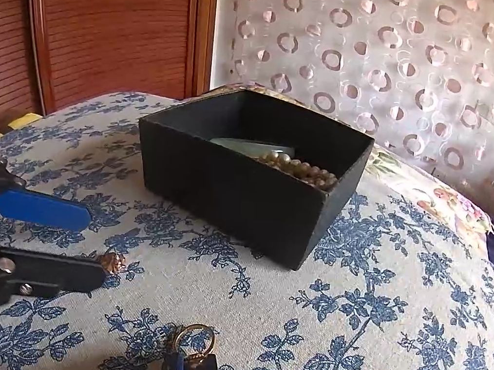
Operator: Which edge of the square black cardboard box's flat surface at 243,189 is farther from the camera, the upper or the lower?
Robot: Lower.
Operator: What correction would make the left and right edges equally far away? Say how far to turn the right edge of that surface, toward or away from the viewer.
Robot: Turn it 36° away from the viewer.
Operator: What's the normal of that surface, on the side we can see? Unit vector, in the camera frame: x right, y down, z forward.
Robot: x=-0.53, y=0.39, z=-0.75
